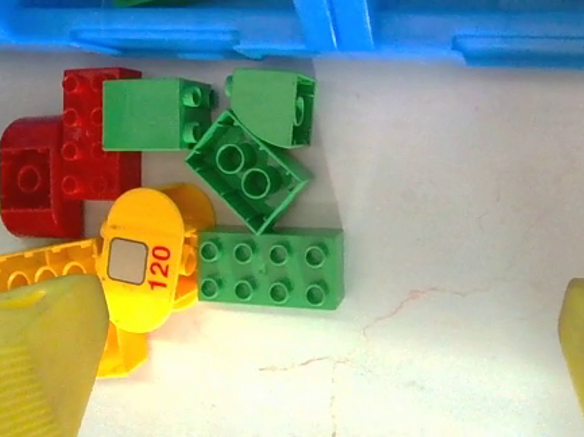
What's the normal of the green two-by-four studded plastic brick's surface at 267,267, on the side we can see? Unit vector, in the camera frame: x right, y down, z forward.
x=-0.28, y=0.13, z=-0.95

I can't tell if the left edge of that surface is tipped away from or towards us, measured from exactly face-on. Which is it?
Away.

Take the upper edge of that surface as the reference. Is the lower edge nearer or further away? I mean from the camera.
Further away.

